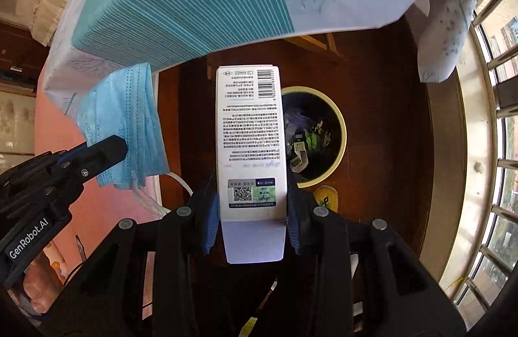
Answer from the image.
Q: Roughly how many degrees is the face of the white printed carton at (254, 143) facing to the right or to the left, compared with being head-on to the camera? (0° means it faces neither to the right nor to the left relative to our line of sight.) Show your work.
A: Normal (right, down, forward): x=0.09, y=0.06, z=-0.99
Result: right by 4 degrees
